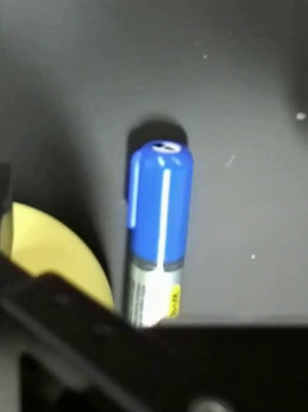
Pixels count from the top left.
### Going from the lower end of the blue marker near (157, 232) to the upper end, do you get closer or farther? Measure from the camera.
closer

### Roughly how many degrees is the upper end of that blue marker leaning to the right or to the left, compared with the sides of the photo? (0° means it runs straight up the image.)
to the right by 2 degrees

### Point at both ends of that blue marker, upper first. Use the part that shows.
(161, 140) and (153, 328)

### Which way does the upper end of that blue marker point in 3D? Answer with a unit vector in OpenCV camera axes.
[0.05, -0.93, -0.36]

